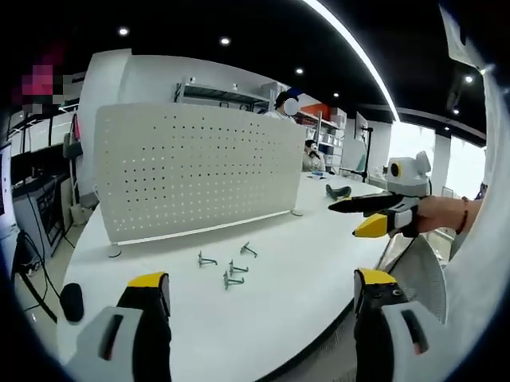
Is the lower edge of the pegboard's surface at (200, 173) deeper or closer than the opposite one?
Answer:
deeper
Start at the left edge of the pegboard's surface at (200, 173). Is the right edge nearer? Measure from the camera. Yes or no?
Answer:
no
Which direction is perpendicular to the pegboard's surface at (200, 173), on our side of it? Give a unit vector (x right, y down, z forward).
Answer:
x=0.57, y=0.28, z=-0.77
